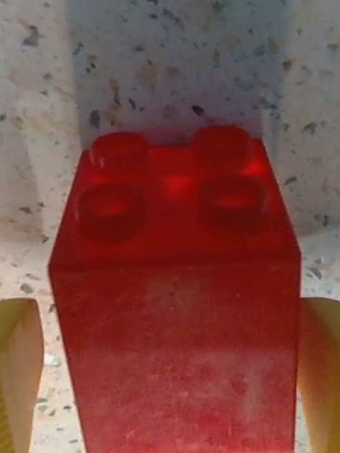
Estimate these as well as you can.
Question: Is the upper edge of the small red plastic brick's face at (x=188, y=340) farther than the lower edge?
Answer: nope

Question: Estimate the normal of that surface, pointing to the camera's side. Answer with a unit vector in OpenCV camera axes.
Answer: (0.01, 0.57, -0.82)

